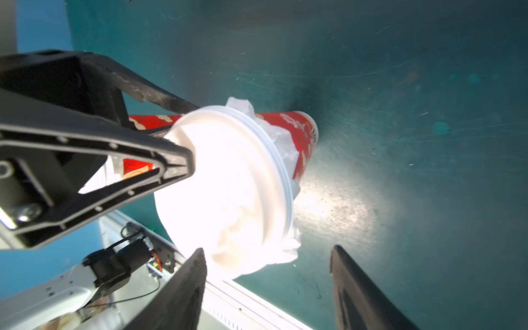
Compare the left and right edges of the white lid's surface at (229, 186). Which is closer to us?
right
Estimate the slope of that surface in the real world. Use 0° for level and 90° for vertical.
2 deg
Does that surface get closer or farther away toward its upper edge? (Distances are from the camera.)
closer
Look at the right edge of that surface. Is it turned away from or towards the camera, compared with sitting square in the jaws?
towards
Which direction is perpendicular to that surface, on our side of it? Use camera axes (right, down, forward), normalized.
x=-0.45, y=0.28, z=-0.85
